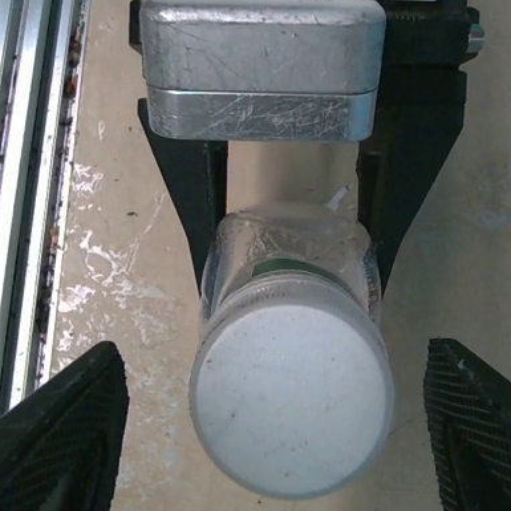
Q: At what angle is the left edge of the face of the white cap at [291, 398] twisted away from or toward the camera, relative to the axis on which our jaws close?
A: 0°
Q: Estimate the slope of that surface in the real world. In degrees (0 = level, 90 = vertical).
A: 15°
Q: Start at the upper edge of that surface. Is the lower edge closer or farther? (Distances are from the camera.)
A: farther
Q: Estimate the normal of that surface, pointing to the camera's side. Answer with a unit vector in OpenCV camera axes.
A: [-0.05, 0.15, -0.99]
